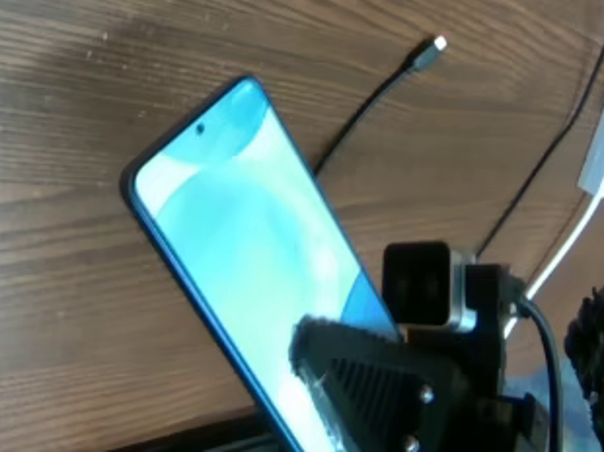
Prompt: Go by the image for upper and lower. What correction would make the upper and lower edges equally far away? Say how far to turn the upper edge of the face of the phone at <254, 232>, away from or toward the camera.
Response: 0°

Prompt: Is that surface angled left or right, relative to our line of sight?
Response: right

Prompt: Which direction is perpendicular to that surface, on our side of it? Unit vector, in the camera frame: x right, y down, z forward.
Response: (0.71, -0.01, -0.70)

